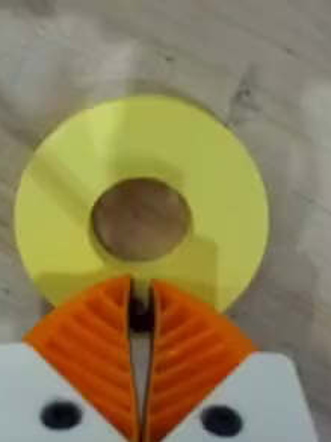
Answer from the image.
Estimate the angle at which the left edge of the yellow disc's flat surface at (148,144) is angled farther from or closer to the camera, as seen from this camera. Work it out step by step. Normal (right, down, forward): x=0.07, y=0.30, z=-0.95
Result: 3 degrees closer
